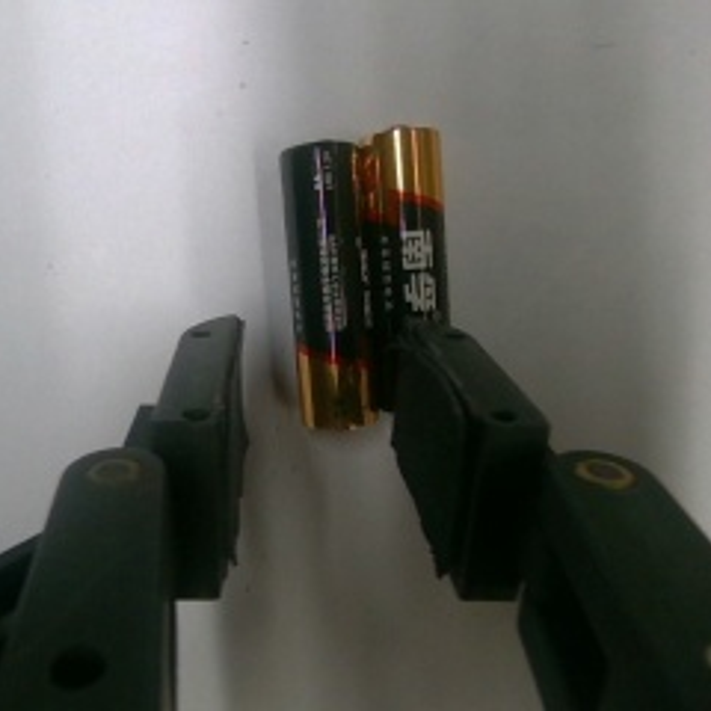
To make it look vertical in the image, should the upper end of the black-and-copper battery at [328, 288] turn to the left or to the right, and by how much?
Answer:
Turn it to the right by 4 degrees
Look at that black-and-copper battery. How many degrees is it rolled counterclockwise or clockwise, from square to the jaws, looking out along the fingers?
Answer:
Counterclockwise by 5 degrees
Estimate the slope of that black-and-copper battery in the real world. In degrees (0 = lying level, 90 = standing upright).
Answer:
0 degrees
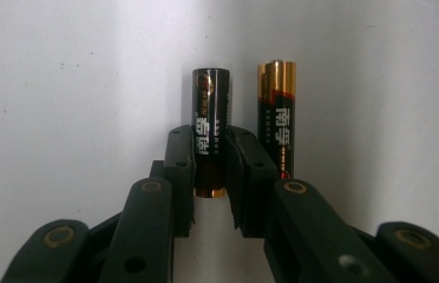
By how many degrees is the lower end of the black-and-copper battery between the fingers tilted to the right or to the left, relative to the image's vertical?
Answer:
To the left by 1 degree
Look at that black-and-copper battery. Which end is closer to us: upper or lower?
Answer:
The upper end
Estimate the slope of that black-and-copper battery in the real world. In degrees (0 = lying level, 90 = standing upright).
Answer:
6 degrees
